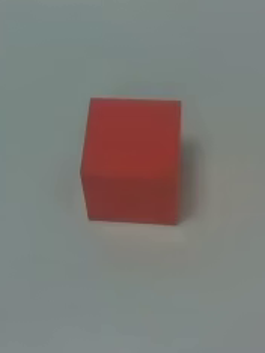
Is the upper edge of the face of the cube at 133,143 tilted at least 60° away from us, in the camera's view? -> No.
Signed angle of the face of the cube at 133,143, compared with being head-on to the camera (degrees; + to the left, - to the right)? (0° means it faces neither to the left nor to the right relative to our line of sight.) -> 4
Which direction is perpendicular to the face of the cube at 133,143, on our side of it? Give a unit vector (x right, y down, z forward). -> x=-0.06, y=-0.55, z=-0.83
